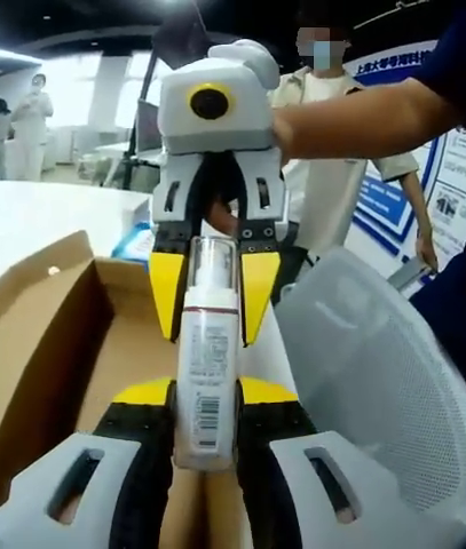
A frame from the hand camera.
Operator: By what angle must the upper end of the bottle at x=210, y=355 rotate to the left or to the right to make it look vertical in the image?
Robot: turn it to the left by 3 degrees
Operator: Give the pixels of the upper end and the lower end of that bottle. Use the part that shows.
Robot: x=214, y=237 and x=204, y=470
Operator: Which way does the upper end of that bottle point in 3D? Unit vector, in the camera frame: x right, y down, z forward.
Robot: [0.00, -0.92, 0.40]
